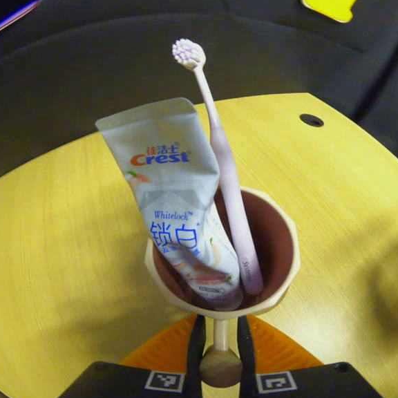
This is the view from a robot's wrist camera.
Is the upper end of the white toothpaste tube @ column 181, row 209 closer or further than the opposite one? closer
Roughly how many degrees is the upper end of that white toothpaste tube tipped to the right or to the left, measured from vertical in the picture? to the left by 22 deg
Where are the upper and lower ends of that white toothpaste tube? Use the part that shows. column 143, row 104 and column 226, row 311
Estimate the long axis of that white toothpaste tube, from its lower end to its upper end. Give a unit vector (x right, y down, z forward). (-0.27, -0.88, -0.39)
